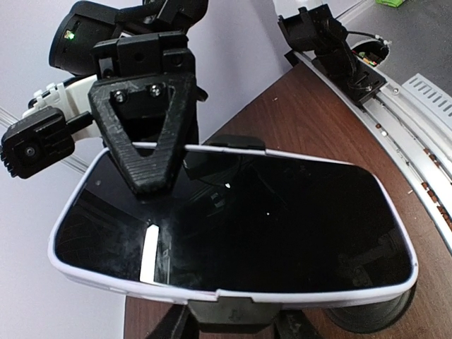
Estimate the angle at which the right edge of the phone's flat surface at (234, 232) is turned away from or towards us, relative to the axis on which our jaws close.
4 degrees away from us
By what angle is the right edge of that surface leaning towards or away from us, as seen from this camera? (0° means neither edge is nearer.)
5 degrees away from us
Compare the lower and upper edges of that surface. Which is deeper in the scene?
the upper edge
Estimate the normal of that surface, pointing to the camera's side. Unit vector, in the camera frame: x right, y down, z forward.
[0.05, -0.72, -0.70]
